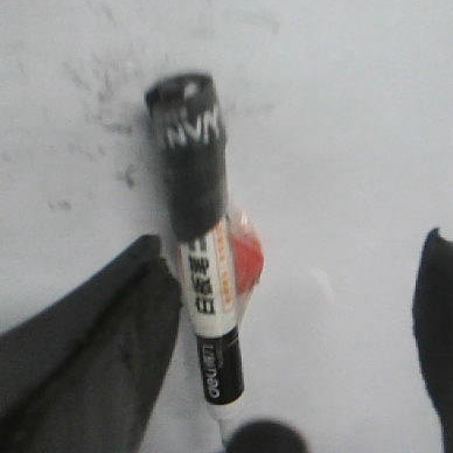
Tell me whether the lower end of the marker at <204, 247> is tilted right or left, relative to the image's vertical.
right
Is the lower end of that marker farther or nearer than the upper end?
farther
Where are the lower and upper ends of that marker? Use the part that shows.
<231, 440> and <179, 74>
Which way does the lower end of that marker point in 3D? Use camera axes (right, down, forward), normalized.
x=0.11, y=0.85, z=0.52
